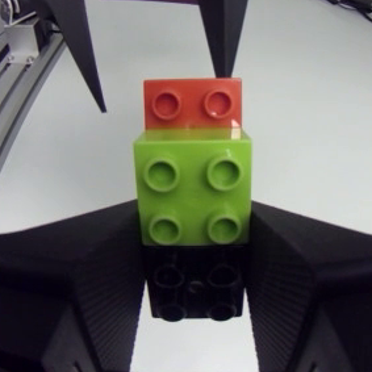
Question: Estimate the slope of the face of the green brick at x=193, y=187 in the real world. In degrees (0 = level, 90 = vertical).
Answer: 49 deg

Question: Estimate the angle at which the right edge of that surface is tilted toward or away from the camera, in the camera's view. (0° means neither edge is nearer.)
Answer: 1 deg toward

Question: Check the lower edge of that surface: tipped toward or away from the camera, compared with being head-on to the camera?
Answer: away

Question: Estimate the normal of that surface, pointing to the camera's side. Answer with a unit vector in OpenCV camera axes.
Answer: x=-0.04, y=0.32, z=-0.95

